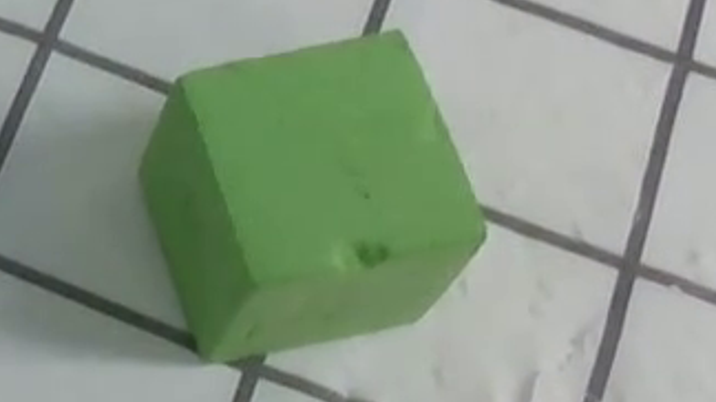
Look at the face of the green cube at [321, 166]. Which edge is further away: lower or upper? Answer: Upper.
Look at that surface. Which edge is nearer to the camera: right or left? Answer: Left.
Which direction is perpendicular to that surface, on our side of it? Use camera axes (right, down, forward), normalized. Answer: [0.25, -0.41, -0.88]
